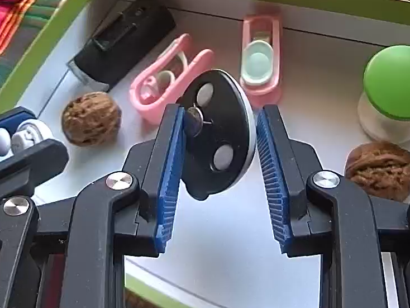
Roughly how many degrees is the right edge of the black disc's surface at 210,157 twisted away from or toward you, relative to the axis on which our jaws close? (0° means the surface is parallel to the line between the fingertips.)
32° toward
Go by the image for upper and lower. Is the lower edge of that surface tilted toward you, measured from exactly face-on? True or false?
false
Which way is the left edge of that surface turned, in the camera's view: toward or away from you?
away
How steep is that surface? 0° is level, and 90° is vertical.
36°
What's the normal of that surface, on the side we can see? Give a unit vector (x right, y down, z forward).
[-0.55, 0.21, -0.81]
